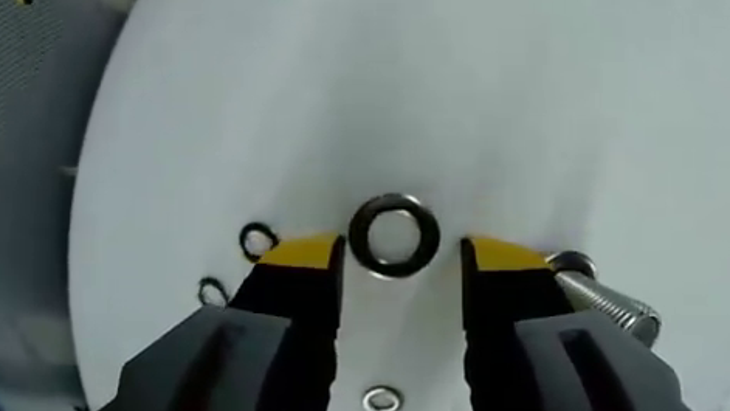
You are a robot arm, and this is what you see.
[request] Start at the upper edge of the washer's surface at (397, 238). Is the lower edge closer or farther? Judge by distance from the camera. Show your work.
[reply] Normal (right, down, forward): (-0.10, 0.10, -0.99)
Result: farther
